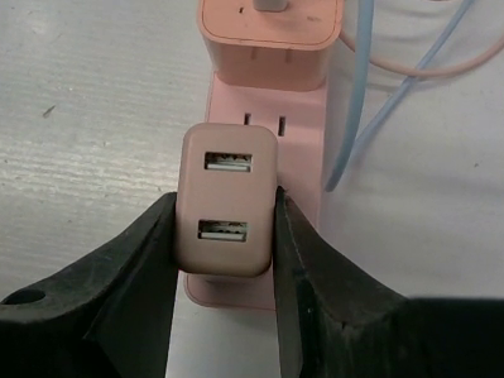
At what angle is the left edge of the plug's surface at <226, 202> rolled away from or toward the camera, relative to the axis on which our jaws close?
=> Away by 1°
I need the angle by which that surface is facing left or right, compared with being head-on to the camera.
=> Left by 4°
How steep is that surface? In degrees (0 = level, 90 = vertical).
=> 6°
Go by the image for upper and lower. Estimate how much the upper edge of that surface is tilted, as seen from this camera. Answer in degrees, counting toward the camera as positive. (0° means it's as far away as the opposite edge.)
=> -4
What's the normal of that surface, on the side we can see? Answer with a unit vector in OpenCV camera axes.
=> x=-0.02, y=-0.10, z=-0.99
